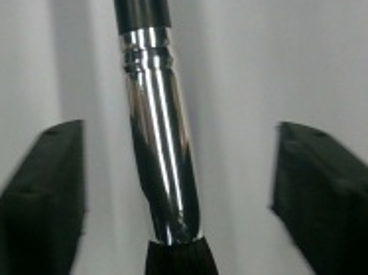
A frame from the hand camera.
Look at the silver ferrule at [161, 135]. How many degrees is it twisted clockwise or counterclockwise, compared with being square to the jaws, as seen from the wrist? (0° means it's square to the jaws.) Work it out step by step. Ends: upper [142, 28]; lower [181, 244]
Axis, lower to upper (right, down, forward): (-0.18, -0.98, 0.02)
Fingers: (-0.09, -0.33, 0.94)
Result: CCW by 11 degrees.
